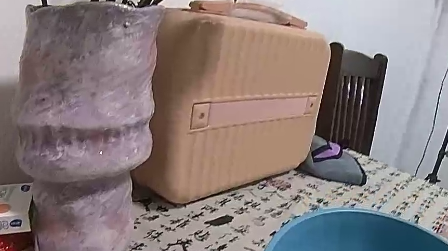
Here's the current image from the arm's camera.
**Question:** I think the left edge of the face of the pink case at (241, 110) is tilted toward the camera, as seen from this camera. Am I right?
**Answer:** Yes.

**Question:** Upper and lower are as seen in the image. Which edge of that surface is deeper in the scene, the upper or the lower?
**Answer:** Lower.

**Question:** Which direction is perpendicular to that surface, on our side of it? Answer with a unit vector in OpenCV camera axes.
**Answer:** (0.70, 0.27, -0.66)

